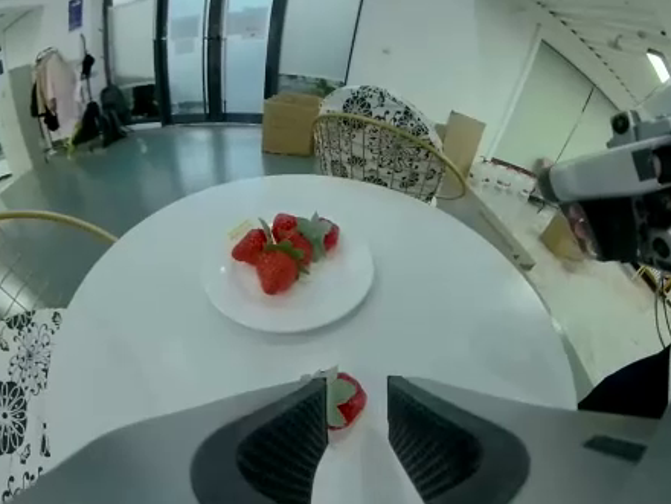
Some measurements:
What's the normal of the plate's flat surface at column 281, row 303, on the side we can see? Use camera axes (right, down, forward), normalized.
(0.13, -0.77, -0.63)
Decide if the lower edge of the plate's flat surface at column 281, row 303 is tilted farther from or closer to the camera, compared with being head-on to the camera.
closer
